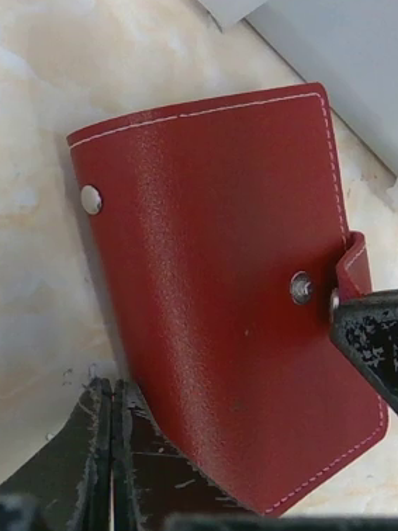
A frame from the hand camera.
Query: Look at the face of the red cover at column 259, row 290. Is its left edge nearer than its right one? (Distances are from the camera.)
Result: Yes.
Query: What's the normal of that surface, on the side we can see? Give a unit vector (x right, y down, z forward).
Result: x=0.58, y=-0.03, z=-0.81
